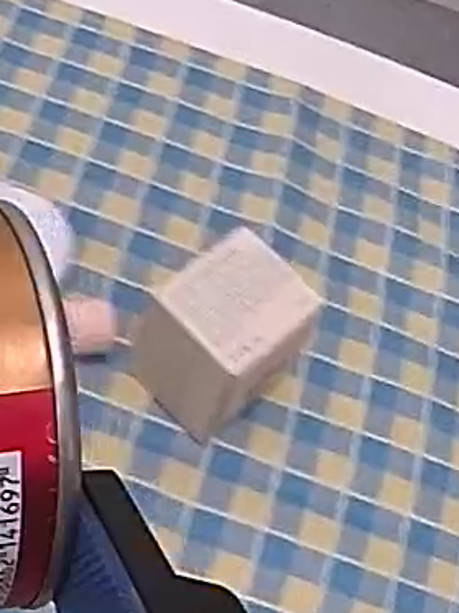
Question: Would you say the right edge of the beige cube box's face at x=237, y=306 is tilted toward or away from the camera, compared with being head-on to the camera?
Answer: away from the camera

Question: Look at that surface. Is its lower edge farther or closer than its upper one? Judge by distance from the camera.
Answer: closer

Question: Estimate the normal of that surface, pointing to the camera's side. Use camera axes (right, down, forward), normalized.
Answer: [0.28, -0.51, -0.82]

